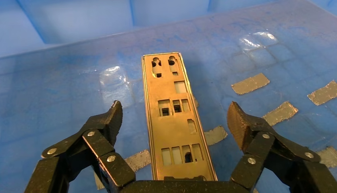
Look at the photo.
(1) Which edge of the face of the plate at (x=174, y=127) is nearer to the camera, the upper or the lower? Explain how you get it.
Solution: Normal (right, down, forward): [-0.02, -0.57, -0.82]
Result: Lower
